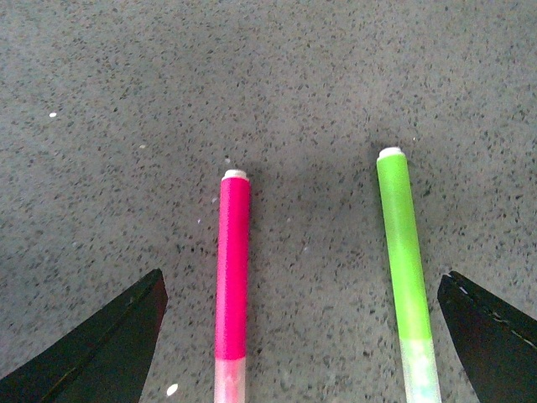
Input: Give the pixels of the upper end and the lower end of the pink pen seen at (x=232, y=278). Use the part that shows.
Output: (x=236, y=170) and (x=228, y=402)
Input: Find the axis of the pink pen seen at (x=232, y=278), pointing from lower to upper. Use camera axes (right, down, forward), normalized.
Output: [0.01, -0.97, 0.25]
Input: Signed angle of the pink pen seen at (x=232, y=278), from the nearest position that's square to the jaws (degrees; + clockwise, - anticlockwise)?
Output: 0
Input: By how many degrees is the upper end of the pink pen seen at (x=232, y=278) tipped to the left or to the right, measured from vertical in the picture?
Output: to the right by 2 degrees
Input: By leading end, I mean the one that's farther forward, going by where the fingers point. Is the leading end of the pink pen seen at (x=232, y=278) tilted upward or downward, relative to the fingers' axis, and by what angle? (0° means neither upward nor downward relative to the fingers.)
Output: upward by 46 degrees
